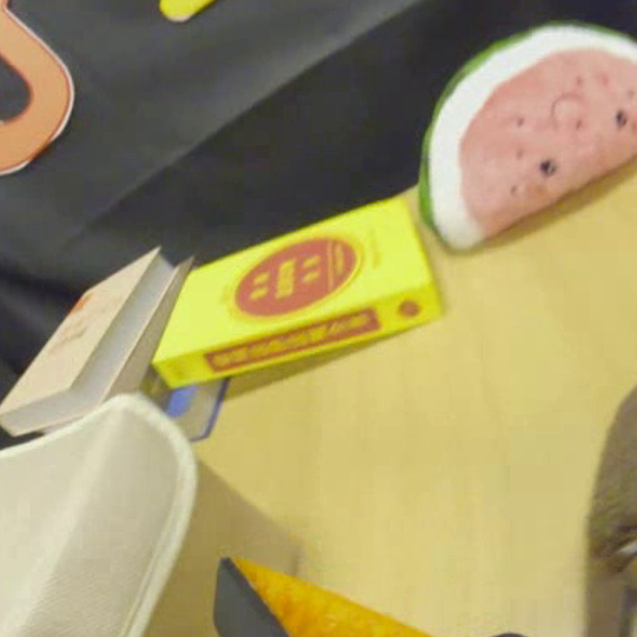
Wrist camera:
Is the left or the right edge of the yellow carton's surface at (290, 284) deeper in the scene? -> The left edge
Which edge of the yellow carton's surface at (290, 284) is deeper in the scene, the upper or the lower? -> The upper edge
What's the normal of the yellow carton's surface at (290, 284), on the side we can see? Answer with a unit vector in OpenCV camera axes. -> (-0.36, -0.73, -0.58)
